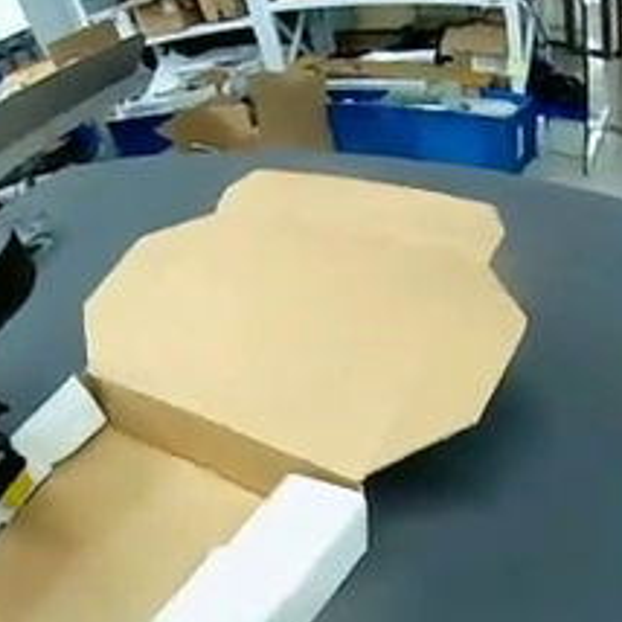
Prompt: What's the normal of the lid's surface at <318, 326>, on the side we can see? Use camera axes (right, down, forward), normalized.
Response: (-0.27, -0.68, -0.68)

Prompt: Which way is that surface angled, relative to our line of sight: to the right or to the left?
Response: left

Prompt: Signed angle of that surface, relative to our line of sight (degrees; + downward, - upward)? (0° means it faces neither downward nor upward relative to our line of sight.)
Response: -43

